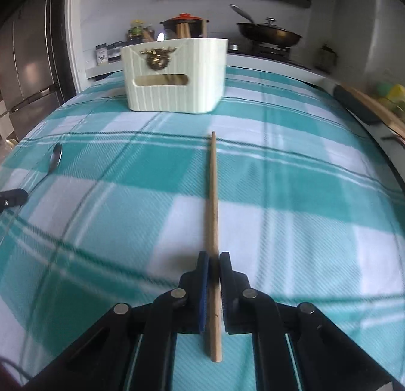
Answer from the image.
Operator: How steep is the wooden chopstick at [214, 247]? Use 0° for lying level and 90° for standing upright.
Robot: 0 deg
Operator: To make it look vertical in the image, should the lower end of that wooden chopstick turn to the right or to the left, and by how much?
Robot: turn it to the left by 1 deg
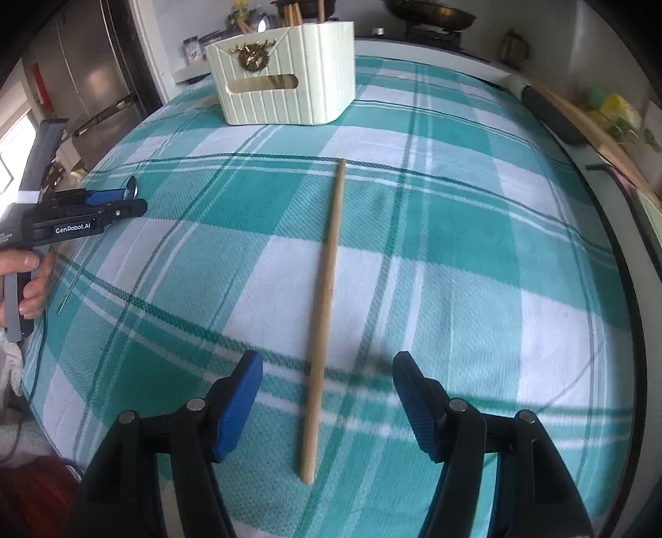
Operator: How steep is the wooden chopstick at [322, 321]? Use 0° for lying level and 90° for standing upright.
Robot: 1 deg
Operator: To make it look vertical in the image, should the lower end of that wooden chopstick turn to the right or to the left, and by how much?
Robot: turn it to the right by 7 deg
